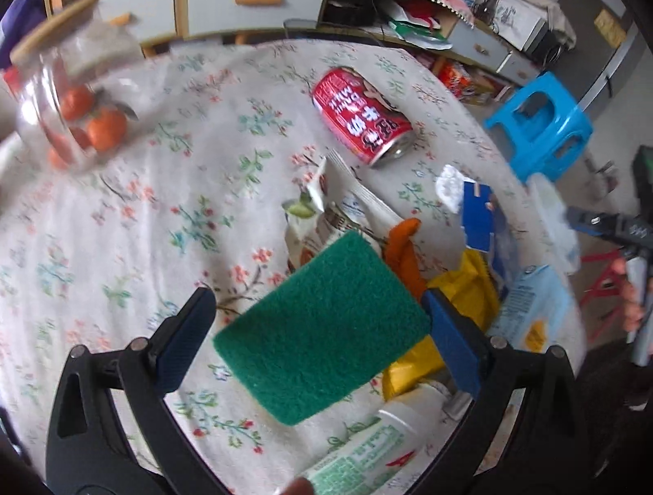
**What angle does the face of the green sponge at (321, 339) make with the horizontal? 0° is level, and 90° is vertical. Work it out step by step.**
Normal (right, down, forward): [-0.07, -0.05, -1.00]
Up: [0.26, -0.33, -0.91]
Result: 26 deg.

